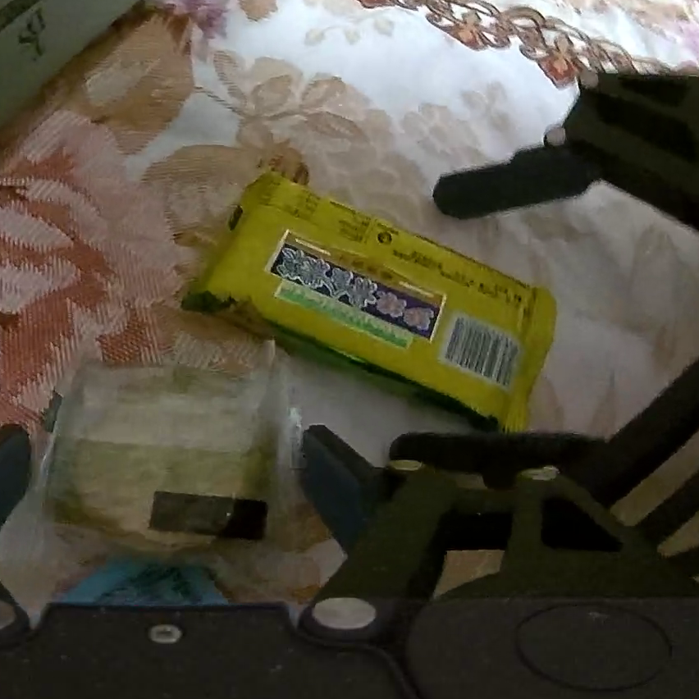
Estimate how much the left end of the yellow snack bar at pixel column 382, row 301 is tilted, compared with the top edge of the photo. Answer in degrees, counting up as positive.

22

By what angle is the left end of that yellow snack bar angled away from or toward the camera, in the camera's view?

0 deg

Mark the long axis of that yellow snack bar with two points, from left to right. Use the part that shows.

column 212, row 234 and column 549, row 371

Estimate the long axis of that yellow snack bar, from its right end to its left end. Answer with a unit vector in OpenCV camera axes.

x=-0.92, y=-0.38, z=0.02

